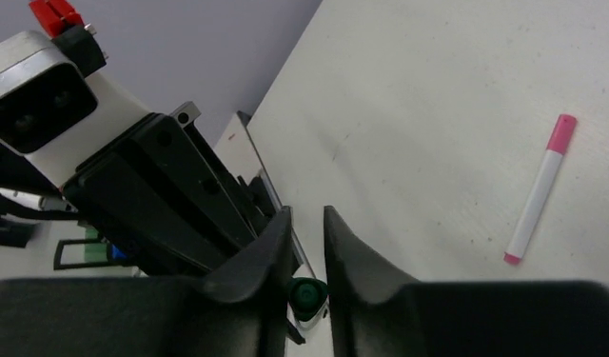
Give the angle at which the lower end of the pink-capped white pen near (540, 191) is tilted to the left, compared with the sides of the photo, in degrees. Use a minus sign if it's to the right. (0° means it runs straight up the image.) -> 22
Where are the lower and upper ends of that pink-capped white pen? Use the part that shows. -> (511, 264) and (570, 115)
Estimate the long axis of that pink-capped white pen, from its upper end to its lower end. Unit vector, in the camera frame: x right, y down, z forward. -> [-0.36, 0.93, 0.07]
